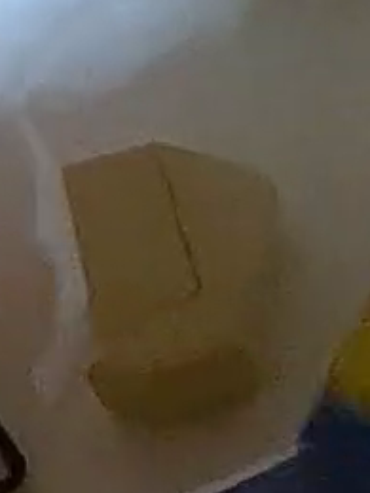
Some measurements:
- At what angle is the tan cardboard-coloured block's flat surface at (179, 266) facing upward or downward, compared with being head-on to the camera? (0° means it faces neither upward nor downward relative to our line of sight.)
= 26 degrees up
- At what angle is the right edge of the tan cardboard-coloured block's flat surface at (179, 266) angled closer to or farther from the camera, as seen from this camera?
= 12 degrees closer
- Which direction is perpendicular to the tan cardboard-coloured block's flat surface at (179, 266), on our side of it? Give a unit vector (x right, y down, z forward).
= x=-0.18, y=-0.45, z=-0.87
